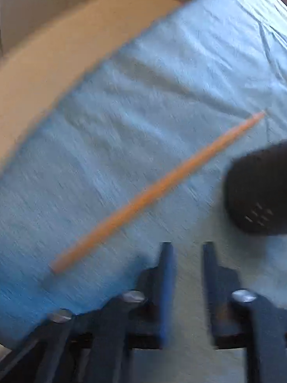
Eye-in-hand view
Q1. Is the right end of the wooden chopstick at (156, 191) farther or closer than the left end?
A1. Farther.

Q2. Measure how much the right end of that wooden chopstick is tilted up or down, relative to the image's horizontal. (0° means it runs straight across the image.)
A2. 37 deg up.

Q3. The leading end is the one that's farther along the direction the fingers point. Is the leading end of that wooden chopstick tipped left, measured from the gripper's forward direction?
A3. No.

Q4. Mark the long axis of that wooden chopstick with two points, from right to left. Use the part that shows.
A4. (264, 112) and (51, 271)

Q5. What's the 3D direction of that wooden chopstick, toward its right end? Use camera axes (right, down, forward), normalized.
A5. [0.75, -0.54, 0.39]

